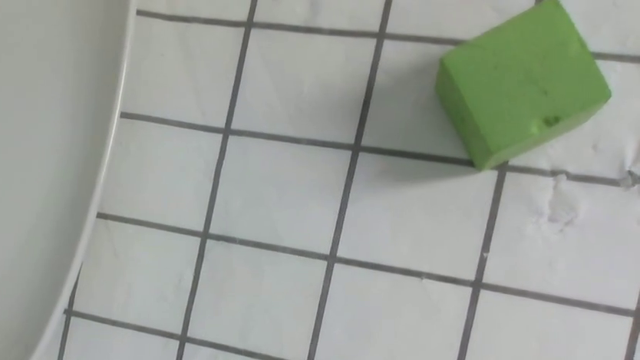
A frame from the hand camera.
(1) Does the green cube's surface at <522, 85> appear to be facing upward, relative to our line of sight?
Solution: yes
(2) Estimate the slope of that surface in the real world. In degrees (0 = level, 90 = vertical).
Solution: 3 degrees
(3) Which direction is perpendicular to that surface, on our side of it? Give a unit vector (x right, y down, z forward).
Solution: x=-0.09, y=-0.17, z=-0.98
